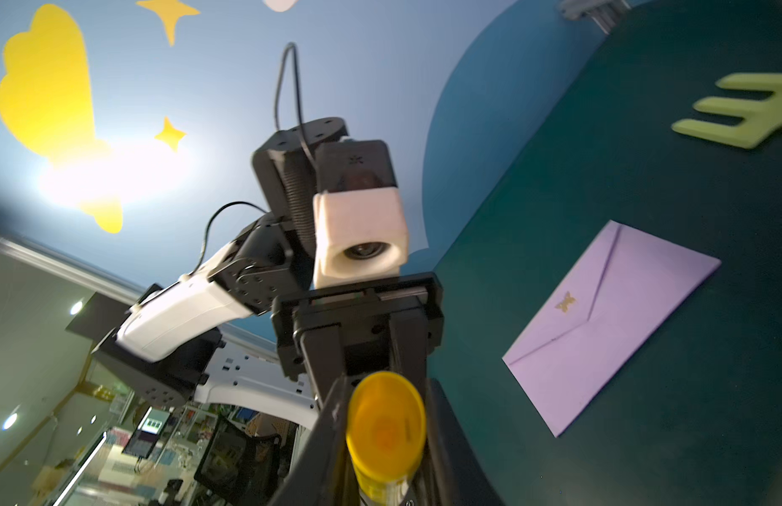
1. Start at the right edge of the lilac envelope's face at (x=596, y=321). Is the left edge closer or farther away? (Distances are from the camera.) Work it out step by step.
Normal (right, down, forward): x=-0.82, y=-0.45, z=-0.36
Result: farther away
